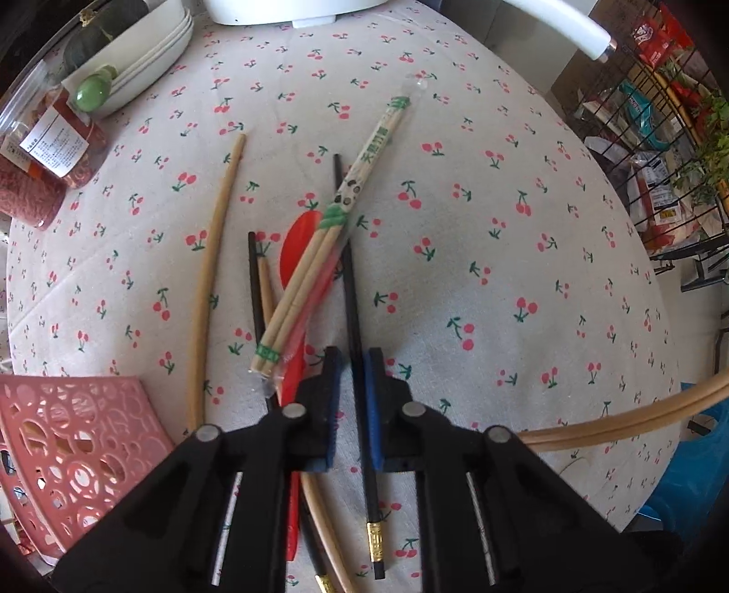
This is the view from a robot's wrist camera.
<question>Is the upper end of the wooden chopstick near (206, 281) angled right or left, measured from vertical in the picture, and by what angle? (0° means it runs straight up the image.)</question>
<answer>9° right</answer>
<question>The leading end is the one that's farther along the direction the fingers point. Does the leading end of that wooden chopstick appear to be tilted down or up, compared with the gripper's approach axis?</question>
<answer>up</answer>
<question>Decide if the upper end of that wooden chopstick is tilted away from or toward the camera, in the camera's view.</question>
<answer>away from the camera</answer>
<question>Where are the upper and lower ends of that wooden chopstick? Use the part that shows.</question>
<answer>(244, 133) and (196, 432)</answer>
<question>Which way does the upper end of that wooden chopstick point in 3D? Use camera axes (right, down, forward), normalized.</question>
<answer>[0.06, -0.98, 0.17]</answer>
